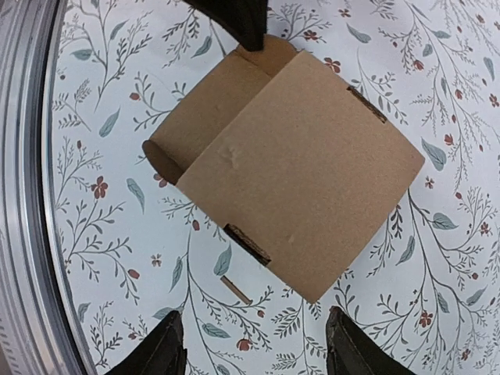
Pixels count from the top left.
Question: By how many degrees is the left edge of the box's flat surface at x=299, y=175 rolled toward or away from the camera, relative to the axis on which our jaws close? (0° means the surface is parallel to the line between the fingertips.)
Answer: 7 degrees away from the camera

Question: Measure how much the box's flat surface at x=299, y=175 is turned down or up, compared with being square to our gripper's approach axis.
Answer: 32 degrees up

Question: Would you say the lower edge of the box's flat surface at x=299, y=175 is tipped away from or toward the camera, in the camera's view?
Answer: toward the camera

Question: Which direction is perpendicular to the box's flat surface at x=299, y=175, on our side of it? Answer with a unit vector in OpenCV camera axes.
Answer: x=-0.13, y=-0.12, z=-0.98

